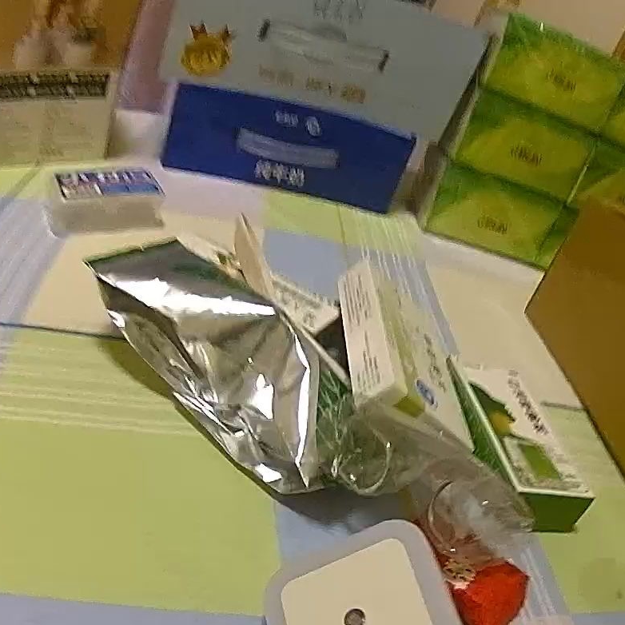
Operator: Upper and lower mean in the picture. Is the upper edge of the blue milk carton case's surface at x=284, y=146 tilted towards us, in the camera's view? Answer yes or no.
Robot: yes
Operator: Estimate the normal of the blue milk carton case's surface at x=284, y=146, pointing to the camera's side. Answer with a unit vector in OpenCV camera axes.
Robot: (0.07, 0.51, -0.86)
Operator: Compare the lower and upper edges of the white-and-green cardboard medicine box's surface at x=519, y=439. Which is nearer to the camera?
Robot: lower
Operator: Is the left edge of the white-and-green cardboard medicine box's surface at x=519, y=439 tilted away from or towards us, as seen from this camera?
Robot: towards
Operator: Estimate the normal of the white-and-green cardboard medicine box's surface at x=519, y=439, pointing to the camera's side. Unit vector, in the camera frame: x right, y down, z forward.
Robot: (0.28, -0.83, -0.48)
